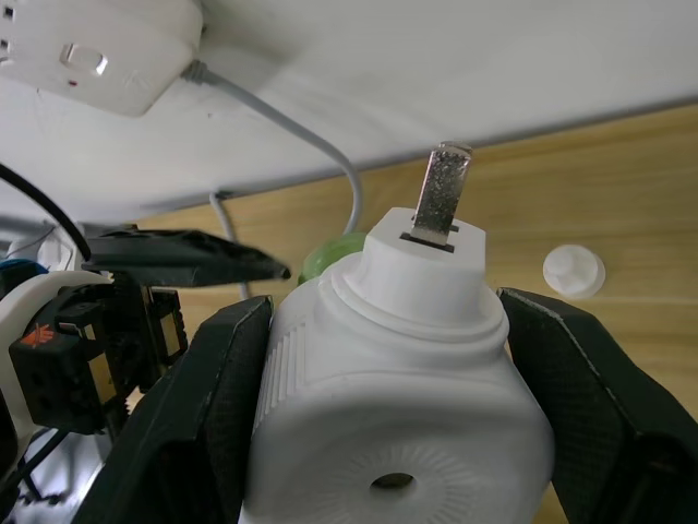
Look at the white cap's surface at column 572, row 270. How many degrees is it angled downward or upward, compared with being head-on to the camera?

up by 8 degrees

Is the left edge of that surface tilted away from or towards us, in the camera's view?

away

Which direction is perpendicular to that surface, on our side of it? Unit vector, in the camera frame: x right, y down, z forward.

x=-0.66, y=-0.15, z=-0.74

